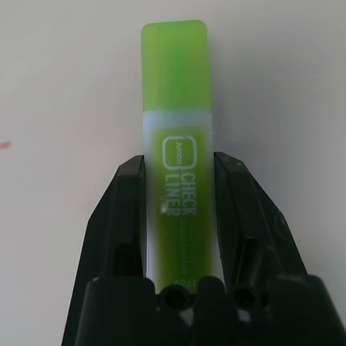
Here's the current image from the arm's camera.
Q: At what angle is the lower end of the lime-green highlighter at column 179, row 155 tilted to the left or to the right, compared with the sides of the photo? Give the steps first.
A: Ends: lower column 185, row 290; upper column 173, row 21
Result: 2 degrees right
